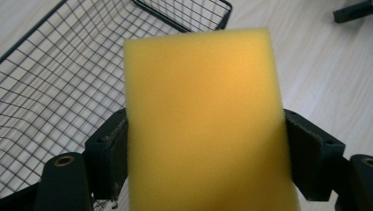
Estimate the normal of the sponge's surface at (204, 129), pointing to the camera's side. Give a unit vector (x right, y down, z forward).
x=-0.01, y=-0.14, z=-0.99

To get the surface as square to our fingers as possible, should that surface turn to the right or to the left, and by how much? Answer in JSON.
{"turn": "none", "degrees": 0}

